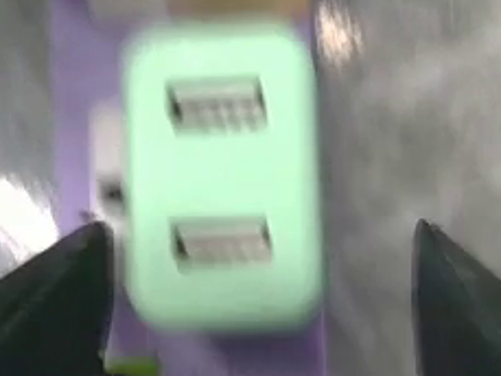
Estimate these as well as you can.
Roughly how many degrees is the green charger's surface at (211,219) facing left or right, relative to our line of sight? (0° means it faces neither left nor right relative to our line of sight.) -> 10° left
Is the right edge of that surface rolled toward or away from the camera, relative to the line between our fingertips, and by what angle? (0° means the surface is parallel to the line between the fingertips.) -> 5° toward the camera
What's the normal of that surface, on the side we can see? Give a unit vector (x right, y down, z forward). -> [-0.14, -0.01, -0.99]
